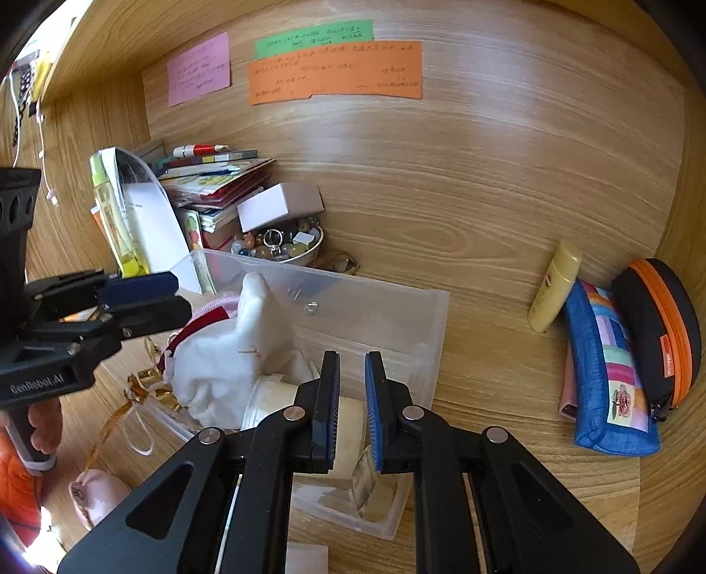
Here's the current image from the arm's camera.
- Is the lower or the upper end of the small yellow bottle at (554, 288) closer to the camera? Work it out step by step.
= Ends: upper (573, 245); lower (532, 329)
Axis, lower to upper (right, down, forward): (-0.02, -0.77, -0.64)
Result: the upper end
